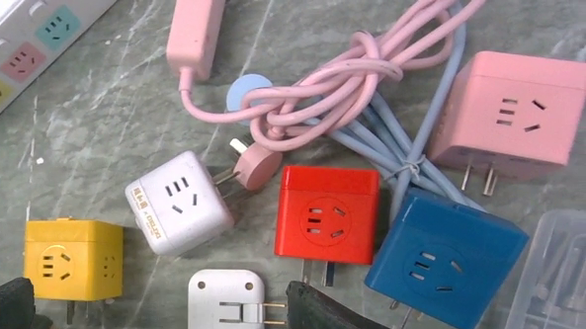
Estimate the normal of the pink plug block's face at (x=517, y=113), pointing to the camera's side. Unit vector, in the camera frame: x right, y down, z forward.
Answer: x=0.00, y=-0.21, z=-0.98
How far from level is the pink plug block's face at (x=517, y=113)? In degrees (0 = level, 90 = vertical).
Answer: 0 degrees
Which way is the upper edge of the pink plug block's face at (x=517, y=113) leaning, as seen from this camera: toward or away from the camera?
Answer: away
